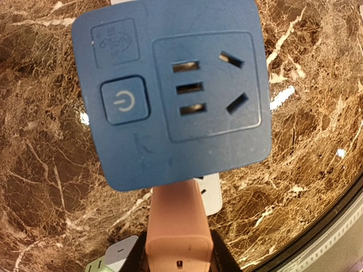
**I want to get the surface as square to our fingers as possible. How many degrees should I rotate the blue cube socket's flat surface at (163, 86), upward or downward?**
Turn it down by 7 degrees.

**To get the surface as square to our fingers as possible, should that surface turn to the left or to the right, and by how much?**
Turn it left by 8 degrees.

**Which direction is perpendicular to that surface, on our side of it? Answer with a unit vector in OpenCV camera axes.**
[0.15, 0.27, -0.95]

